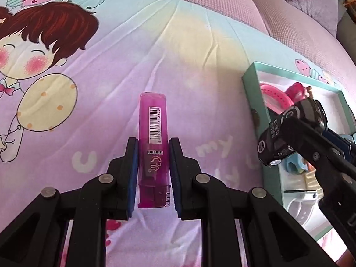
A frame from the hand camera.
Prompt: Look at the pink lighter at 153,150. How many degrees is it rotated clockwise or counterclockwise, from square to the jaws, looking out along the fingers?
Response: 2° counterclockwise

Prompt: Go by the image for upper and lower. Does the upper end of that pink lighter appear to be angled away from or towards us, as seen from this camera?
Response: away from us

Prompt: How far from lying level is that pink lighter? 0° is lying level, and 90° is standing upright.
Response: 6°

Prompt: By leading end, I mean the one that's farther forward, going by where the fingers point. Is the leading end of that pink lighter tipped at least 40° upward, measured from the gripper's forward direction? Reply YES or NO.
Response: YES

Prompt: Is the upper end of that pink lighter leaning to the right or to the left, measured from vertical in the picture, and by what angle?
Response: 2° to the left

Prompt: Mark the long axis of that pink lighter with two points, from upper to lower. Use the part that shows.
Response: 151,92 and 154,208

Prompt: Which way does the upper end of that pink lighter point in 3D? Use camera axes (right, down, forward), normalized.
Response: [-0.07, -0.97, 0.22]

